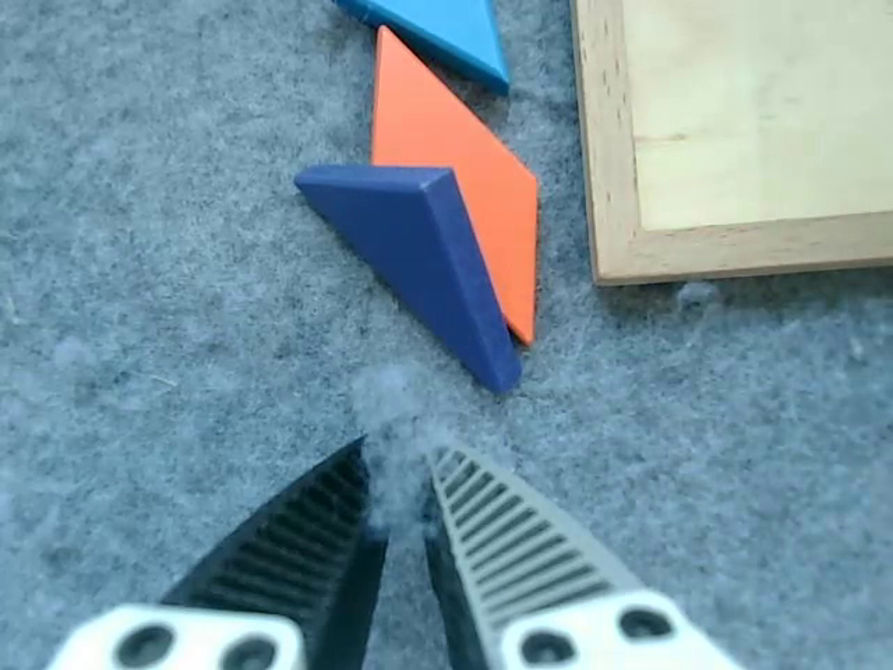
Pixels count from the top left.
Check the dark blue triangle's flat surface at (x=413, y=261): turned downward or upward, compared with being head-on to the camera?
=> Downward.
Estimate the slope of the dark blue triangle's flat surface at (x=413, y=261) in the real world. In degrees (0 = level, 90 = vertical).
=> 64 deg.
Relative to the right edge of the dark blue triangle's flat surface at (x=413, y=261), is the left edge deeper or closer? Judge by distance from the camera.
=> Deeper.
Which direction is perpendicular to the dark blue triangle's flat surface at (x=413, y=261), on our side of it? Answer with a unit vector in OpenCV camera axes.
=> (-0.67, 0.59, -0.44)
